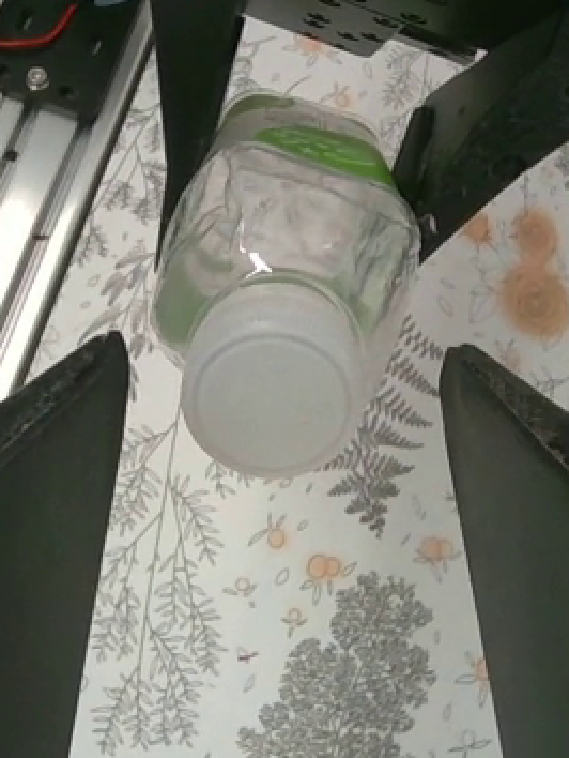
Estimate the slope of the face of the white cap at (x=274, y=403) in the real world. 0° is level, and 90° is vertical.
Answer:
40 deg
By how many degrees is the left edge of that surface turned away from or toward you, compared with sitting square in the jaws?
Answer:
1 deg toward me
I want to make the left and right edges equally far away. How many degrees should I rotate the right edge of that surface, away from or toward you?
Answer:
turn it 1 deg away from me
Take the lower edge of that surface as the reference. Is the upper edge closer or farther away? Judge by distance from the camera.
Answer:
closer
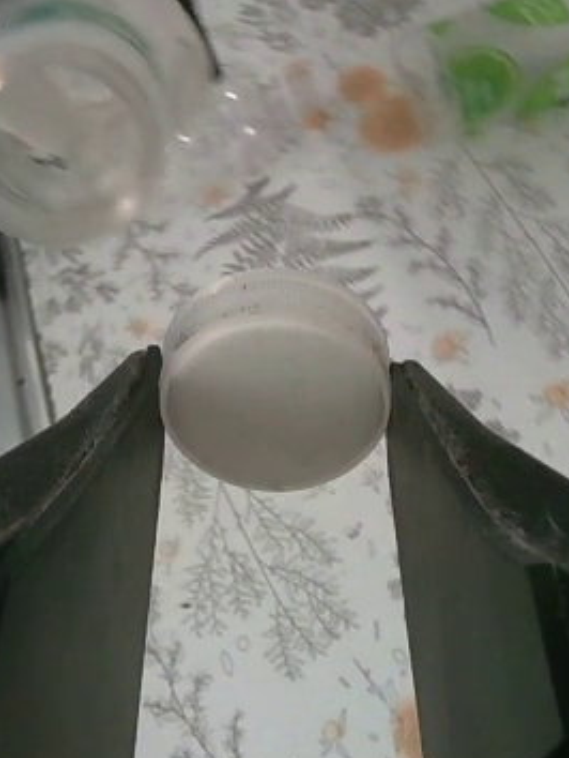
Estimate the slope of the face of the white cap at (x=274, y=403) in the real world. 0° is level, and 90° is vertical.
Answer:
59 deg
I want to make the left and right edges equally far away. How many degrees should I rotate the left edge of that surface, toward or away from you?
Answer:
turn it 1 deg away from me
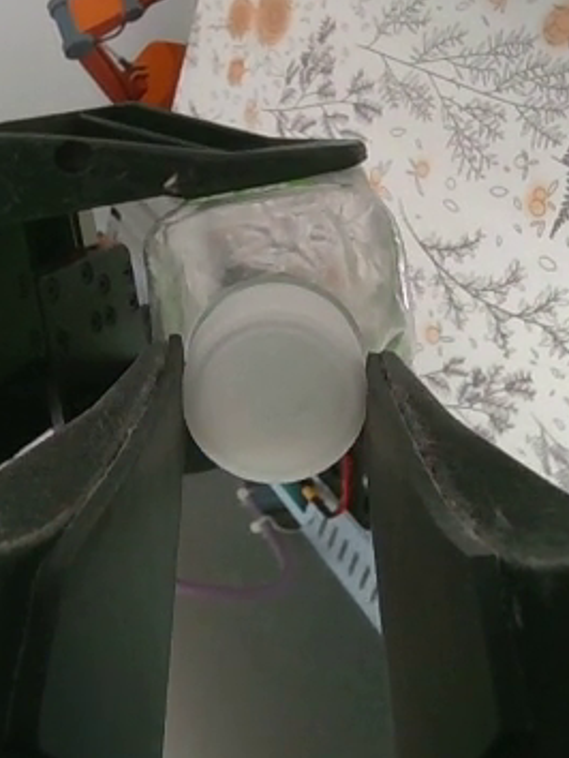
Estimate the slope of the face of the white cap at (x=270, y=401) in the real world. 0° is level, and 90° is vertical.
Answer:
59 deg
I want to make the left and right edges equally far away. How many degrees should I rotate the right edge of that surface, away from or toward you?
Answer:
turn it 3 deg toward me
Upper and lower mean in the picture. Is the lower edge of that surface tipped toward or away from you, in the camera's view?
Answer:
away from me
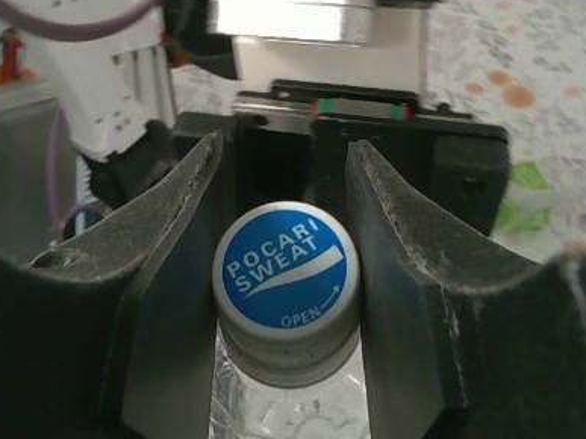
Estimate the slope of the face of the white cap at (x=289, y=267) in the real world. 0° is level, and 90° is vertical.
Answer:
8 deg
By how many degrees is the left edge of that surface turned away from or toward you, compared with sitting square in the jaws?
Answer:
5 deg away from me
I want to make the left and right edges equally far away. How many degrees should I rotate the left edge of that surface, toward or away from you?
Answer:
turn it 6 deg toward me
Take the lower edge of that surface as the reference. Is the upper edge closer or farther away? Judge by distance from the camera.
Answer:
farther away
